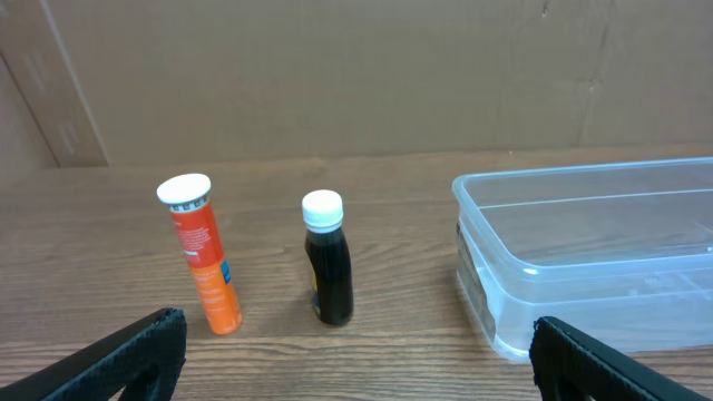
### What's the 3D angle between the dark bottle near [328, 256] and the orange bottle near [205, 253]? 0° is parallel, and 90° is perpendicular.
9 degrees

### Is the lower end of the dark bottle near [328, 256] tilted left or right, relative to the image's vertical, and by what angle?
7 degrees right

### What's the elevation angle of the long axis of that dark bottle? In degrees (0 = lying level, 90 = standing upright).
83 degrees

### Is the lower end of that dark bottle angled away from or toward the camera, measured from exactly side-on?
away

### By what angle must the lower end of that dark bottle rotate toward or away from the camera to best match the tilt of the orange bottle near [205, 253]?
turn it 9 degrees away from the camera

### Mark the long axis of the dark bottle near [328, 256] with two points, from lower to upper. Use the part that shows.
[336, 325] and [320, 190]

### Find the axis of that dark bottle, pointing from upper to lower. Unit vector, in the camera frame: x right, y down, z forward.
(0.07, 0.91, 0.40)

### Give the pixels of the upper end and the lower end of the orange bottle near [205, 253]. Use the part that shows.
[181, 175] and [230, 332]

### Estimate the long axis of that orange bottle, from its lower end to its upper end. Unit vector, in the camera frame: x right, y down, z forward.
(-0.02, -0.85, -0.53)

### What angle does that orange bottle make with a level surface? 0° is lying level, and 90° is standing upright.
88 degrees

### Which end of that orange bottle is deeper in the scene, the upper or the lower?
lower

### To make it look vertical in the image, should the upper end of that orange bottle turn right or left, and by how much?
turn it 17 degrees right

